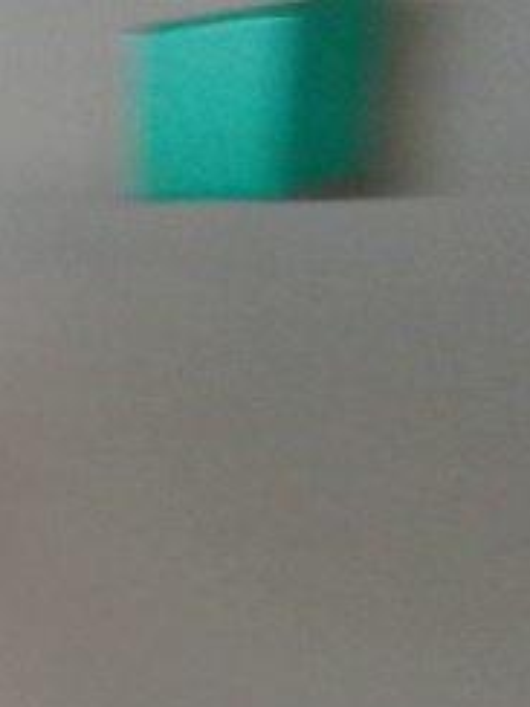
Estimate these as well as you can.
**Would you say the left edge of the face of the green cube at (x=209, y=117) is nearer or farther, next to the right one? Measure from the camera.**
Farther

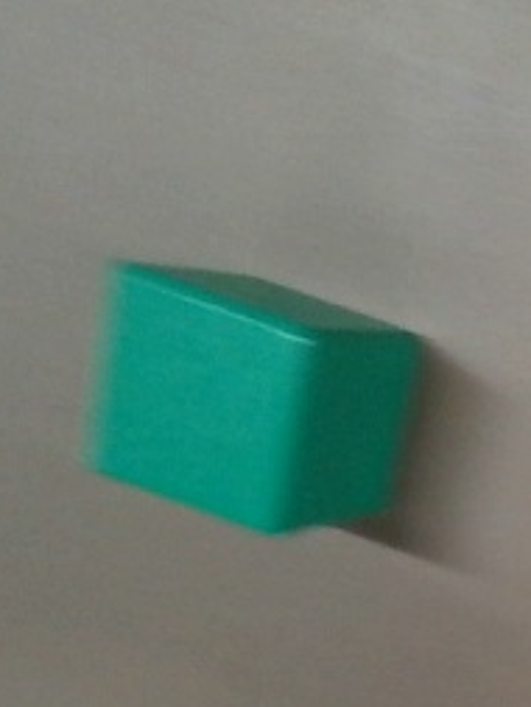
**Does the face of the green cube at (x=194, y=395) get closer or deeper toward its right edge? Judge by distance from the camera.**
Closer

